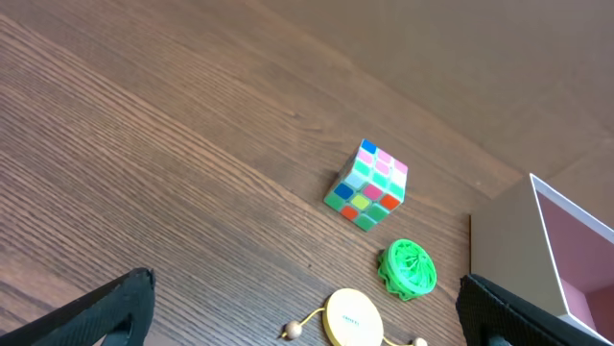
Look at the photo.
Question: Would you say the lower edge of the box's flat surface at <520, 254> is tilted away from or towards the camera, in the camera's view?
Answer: Towards.

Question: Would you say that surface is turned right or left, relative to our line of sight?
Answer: Left.

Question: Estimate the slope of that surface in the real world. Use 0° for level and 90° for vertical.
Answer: 89°.

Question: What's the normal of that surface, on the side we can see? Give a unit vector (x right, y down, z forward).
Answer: (-0.82, -0.57, 0.03)

